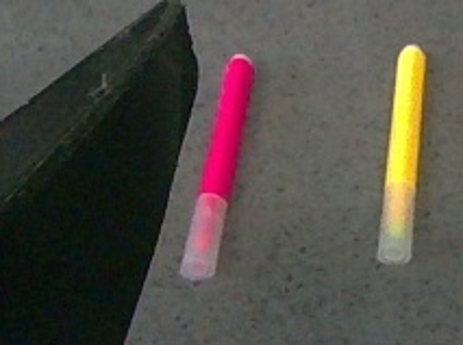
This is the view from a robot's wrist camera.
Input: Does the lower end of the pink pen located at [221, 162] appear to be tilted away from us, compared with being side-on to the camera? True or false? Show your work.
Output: Ends: lower [195, 279]; upper [244, 55]
Axis, upper to lower (right, down, forward): [-0.14, 0.80, -0.59]
Result: false
